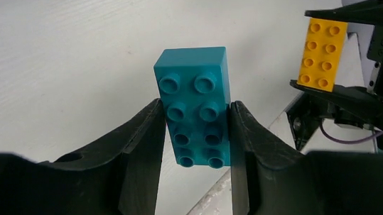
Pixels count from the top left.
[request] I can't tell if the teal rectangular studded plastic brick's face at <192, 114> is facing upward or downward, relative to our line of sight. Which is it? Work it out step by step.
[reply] Normal (right, down, forward): (-0.15, 0.56, -0.81)
Result: Down.
